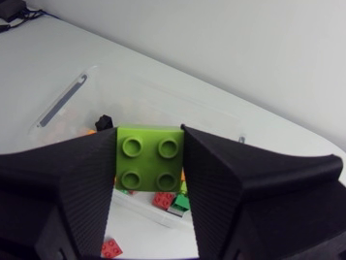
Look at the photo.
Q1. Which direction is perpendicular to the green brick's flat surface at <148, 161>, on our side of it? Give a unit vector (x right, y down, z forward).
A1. (0.09, 0.22, -0.97)

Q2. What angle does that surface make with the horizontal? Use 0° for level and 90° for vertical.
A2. 46°.

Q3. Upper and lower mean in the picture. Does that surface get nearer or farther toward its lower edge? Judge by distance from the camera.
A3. Farther.

